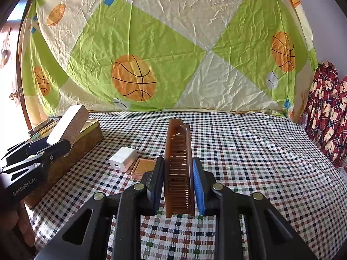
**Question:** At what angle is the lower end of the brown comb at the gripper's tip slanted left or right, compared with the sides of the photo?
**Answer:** 0 deg

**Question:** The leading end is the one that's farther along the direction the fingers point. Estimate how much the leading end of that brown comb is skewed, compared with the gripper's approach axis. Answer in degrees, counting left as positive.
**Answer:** 0

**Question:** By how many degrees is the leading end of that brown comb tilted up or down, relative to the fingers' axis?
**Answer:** 36 deg up

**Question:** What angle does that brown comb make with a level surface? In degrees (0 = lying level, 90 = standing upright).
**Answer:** 23 deg

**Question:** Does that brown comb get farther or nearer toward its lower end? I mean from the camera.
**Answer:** Nearer

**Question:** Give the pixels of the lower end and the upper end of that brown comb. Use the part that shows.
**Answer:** (178,217) and (178,118)

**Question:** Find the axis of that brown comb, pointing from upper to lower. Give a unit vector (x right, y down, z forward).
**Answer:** [-0.02, 0.79, -0.61]

